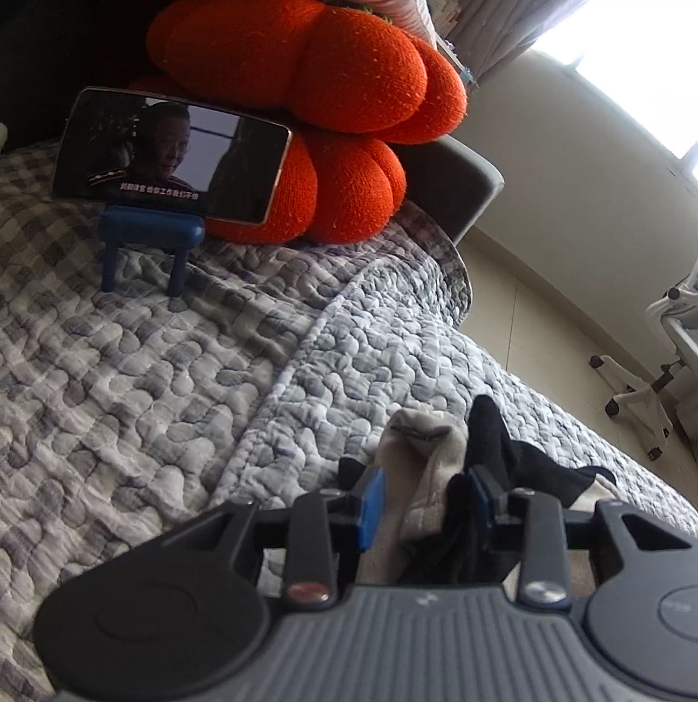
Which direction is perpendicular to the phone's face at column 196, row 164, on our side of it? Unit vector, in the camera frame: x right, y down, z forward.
x=0.49, y=0.34, z=-0.80
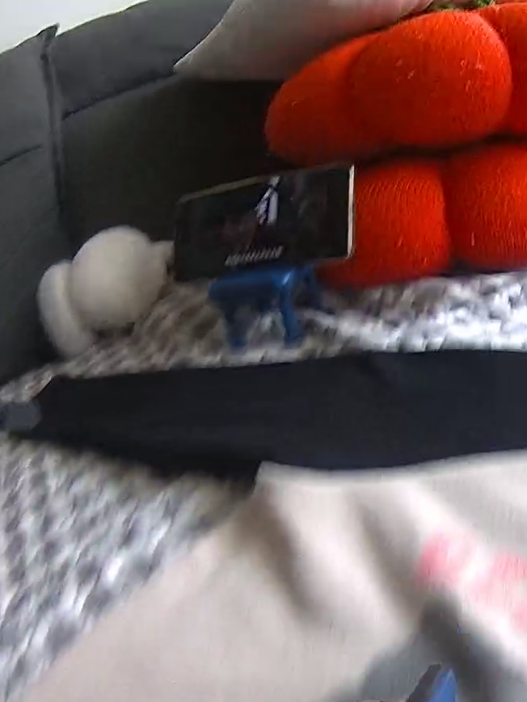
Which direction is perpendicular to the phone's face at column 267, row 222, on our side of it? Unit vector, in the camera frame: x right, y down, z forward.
x=-0.51, y=0.04, z=-0.86
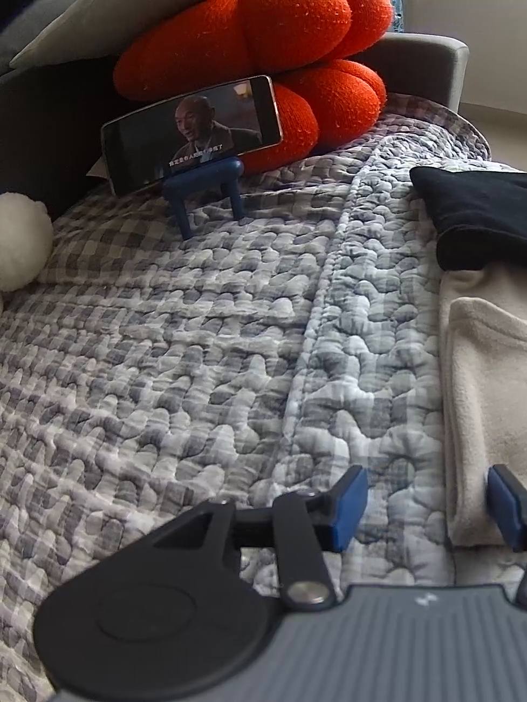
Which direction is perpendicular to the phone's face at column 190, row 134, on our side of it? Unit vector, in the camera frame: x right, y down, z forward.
x=0.21, y=0.24, z=-0.95
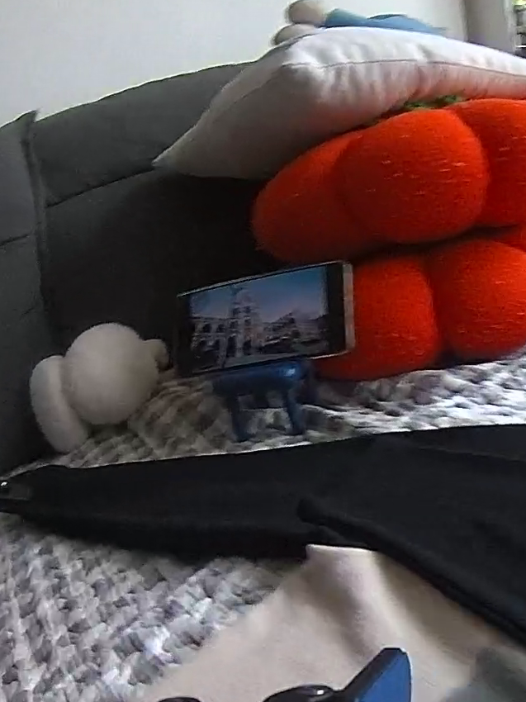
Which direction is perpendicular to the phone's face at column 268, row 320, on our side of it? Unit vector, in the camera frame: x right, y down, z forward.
x=-0.44, y=-0.10, z=-0.89
